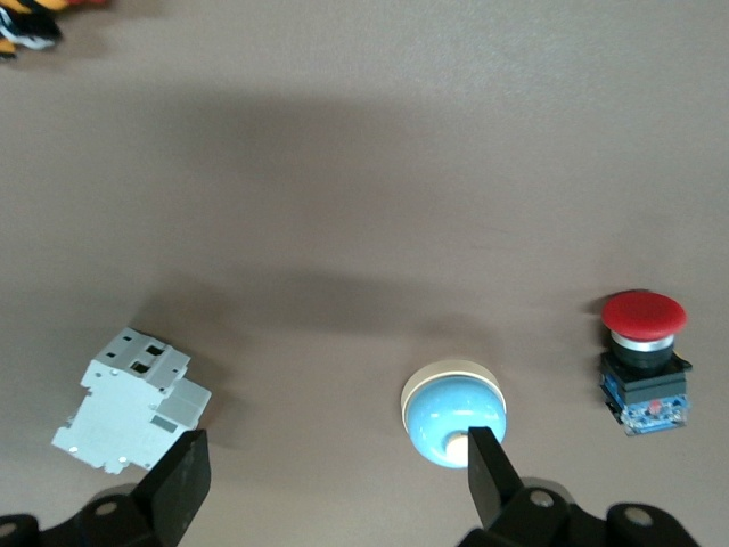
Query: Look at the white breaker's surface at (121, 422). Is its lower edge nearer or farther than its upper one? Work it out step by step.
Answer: Normal (right, down, forward): x=-0.04, y=0.37, z=-0.93
Result: Farther
